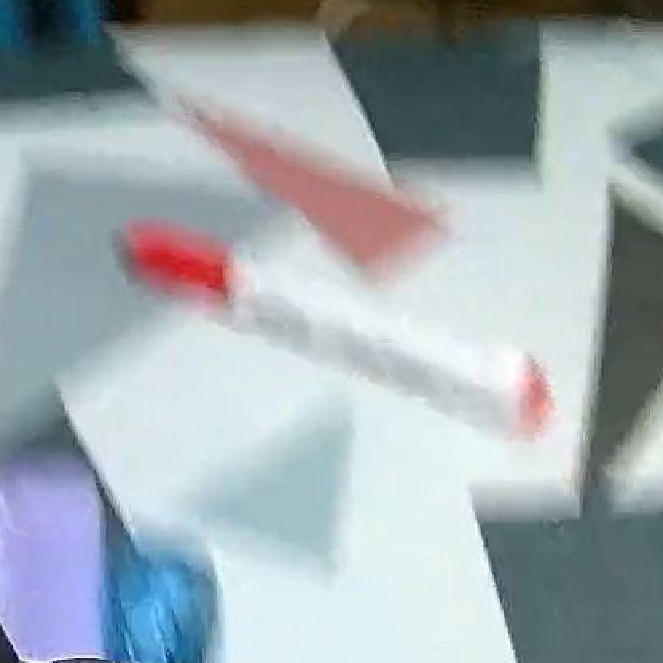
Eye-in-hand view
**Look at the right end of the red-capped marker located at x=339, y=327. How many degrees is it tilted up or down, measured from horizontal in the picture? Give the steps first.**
Ends: right x=554, y=417; left x=121, y=240
Result: Down by 22 deg

